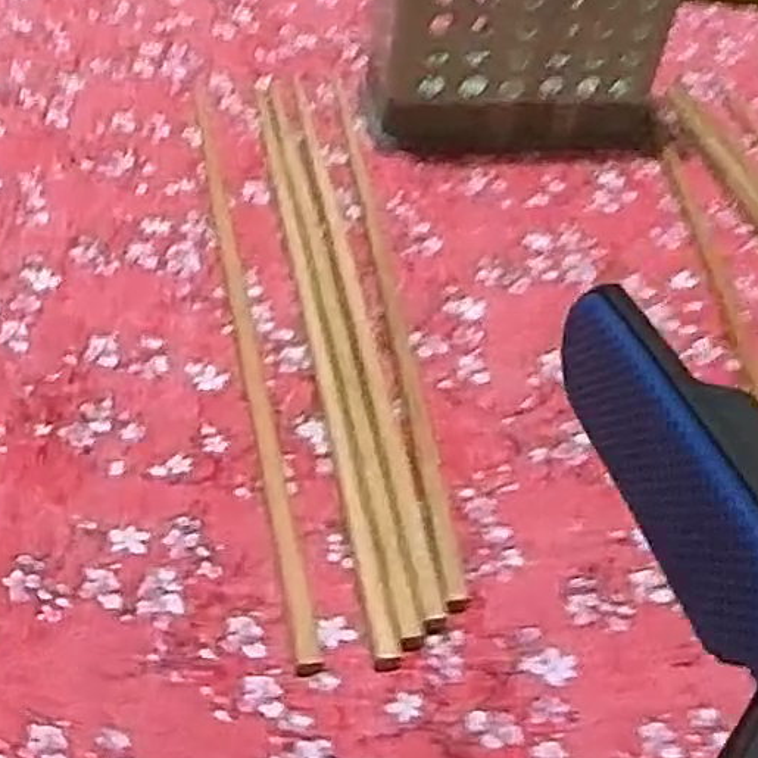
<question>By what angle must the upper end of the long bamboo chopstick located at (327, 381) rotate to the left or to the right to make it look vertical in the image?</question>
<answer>Turn it 13 deg to the right.</answer>
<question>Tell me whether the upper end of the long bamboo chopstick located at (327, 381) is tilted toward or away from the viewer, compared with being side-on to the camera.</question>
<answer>Away from the viewer.</answer>
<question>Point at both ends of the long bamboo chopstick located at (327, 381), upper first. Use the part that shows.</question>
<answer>(260, 93) and (389, 667)</answer>
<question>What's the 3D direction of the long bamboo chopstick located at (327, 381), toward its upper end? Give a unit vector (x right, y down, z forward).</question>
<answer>[-0.21, -0.75, 0.63]</answer>
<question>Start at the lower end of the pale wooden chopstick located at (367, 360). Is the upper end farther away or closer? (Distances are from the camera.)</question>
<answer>Farther away.</answer>
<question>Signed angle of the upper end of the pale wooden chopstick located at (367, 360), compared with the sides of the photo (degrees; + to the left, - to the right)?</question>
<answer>14</answer>
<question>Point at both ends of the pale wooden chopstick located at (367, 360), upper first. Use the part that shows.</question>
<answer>(296, 86) and (431, 632)</answer>
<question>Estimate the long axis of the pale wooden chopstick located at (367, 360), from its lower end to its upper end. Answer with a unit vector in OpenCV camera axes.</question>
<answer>[-0.20, -0.75, 0.63]</answer>
